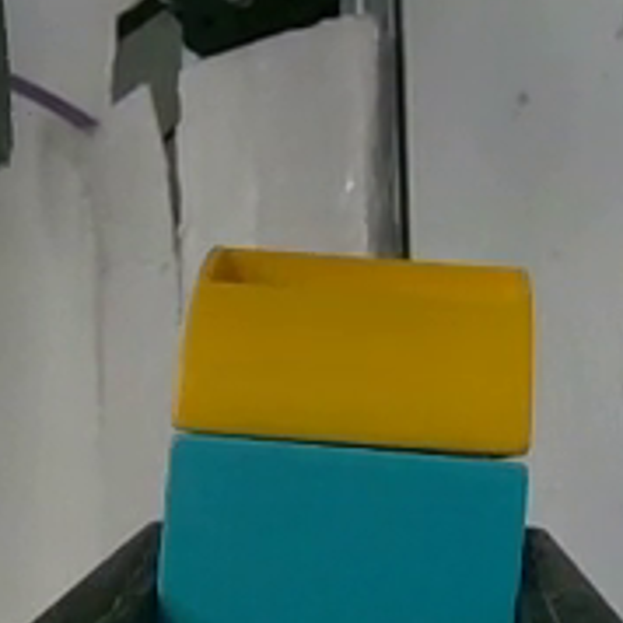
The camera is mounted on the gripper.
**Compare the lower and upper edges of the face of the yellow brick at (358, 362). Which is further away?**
The upper edge

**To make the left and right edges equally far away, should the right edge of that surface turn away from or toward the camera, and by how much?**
Turn it away from the camera by 2°

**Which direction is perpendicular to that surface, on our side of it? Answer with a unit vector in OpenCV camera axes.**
[-0.06, -0.40, -0.92]

